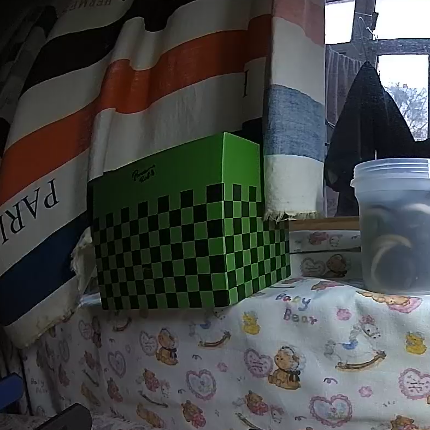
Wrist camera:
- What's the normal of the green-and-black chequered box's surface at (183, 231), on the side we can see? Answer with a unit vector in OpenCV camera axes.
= (-0.56, 0.01, -0.83)
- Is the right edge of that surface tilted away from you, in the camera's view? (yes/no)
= no
